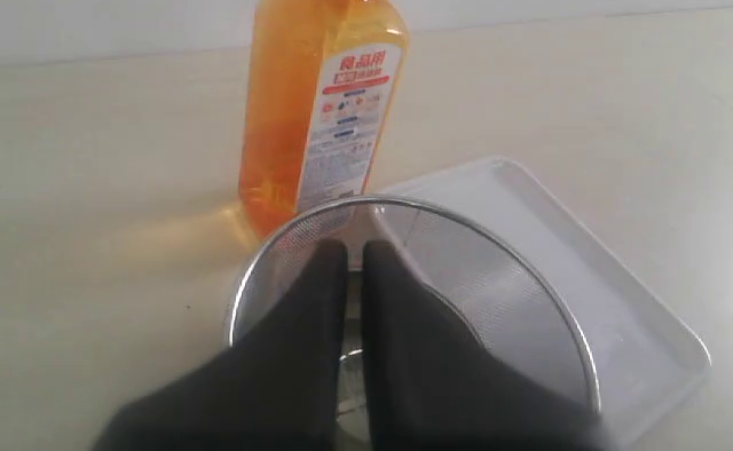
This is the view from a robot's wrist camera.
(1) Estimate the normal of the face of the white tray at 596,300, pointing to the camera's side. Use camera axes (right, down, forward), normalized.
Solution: (0.21, -0.64, -0.73)
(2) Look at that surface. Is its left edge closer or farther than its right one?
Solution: closer
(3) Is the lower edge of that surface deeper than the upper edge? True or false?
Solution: false
